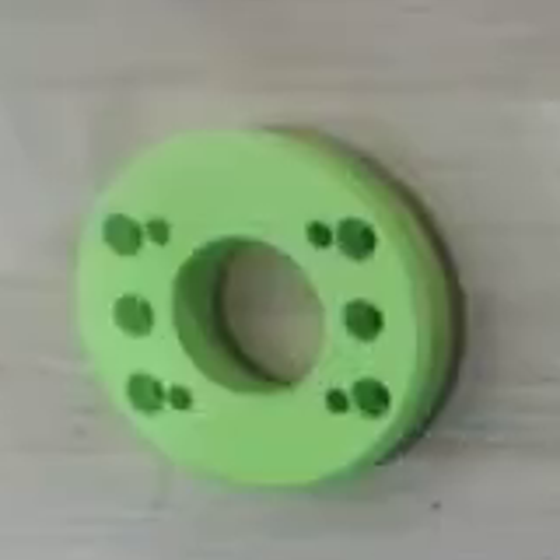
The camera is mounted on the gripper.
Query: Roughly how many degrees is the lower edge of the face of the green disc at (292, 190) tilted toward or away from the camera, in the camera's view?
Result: 1 deg away.
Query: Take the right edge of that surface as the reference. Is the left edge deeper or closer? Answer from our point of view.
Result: Deeper.
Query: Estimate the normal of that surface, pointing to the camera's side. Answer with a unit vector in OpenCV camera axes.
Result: [-0.46, 0.07, -0.89]
